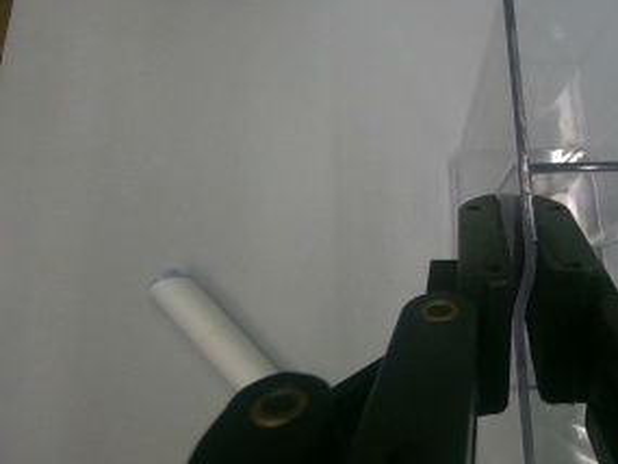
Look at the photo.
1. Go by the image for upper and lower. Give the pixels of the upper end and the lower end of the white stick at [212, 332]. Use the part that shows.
[160, 276] and [262, 385]
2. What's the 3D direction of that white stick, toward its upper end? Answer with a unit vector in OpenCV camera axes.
(-0.66, -0.70, 0.26)
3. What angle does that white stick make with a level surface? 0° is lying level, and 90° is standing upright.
1 degree
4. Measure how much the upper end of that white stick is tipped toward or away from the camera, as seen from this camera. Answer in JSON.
{"direction": "away", "degrees": 14}
